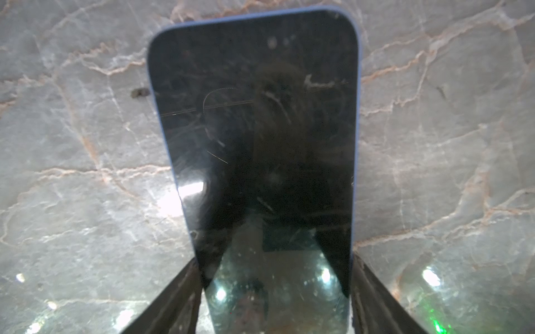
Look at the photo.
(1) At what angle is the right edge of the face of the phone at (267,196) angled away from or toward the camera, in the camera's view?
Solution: 2° toward
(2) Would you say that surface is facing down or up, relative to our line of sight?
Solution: Down
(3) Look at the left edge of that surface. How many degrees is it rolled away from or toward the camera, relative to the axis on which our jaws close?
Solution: 1° away
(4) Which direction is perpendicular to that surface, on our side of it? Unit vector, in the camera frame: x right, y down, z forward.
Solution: (-0.04, 0.29, -0.96)
